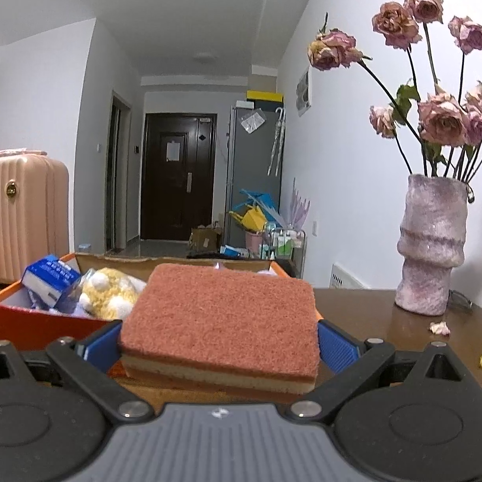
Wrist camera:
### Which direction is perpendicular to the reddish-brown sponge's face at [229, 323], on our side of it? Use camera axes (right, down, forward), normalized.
[0.10, -0.82, -0.56]

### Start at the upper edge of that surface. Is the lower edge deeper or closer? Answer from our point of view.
closer

